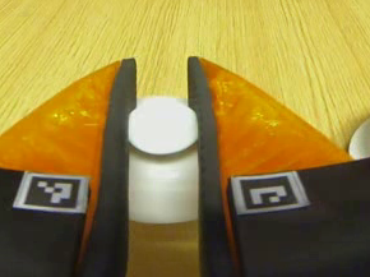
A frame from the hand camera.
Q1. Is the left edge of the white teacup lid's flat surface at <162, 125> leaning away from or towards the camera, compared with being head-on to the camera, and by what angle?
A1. Away by 2 deg.

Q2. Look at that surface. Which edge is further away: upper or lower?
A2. Upper.

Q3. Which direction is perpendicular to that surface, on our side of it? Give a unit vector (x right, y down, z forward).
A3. [0.00, -0.60, -0.80]

